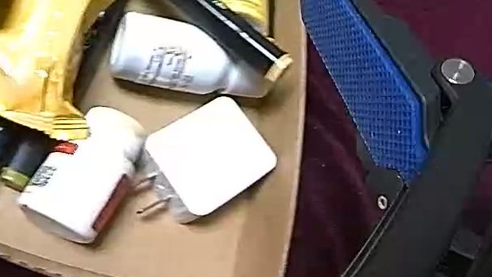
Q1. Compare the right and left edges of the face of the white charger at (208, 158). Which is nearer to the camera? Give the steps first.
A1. Normal (right, down, forward): x=0.41, y=-0.33, z=-0.85
Result: Left

